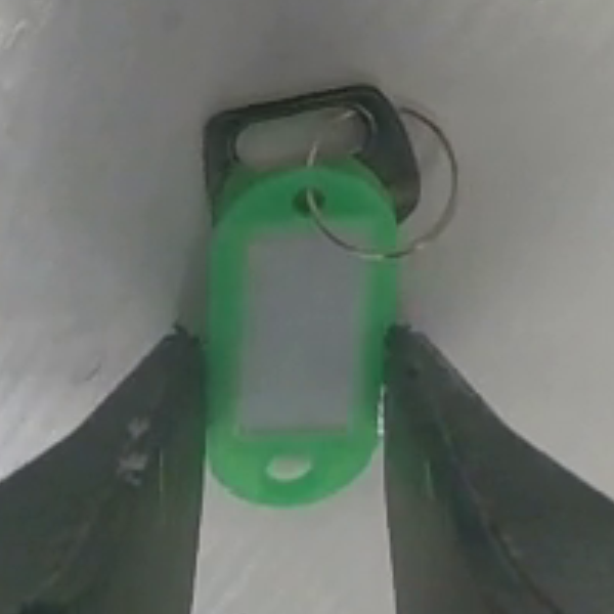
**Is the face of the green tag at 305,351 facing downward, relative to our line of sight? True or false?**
true

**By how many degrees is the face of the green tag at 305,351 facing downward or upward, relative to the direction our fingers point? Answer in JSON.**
{"direction": "up", "degrees": 28}

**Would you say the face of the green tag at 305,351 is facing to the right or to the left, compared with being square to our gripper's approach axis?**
right

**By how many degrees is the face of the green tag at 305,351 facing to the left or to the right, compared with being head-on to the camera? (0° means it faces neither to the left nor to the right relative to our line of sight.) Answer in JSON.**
{"direction": "right", "degrees": 8}

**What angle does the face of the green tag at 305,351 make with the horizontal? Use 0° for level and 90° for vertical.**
7 degrees

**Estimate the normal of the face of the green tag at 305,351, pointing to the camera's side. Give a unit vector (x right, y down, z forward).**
(0.13, 0.45, -0.88)

